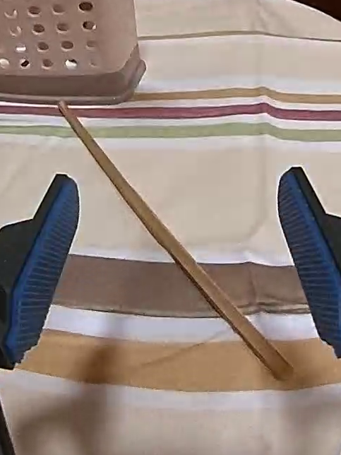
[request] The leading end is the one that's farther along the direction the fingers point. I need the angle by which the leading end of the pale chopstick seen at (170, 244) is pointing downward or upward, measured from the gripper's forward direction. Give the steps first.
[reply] Ends: upper (59, 102); lower (291, 375)
Axis, lower to upper (right, down, forward): x=-0.53, y=-0.63, z=0.57
Fingers: x=0.01, y=-0.57, z=0.82
Result: up by 13 degrees
